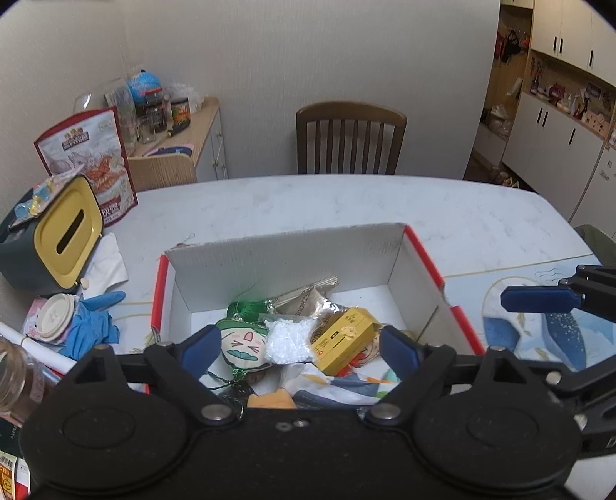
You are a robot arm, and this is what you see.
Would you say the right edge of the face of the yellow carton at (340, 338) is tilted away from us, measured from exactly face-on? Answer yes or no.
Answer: No
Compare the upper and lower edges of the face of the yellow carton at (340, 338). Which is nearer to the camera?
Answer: The lower edge
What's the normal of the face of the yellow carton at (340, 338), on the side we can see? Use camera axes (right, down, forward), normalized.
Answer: x=-0.30, y=-0.67, z=-0.68
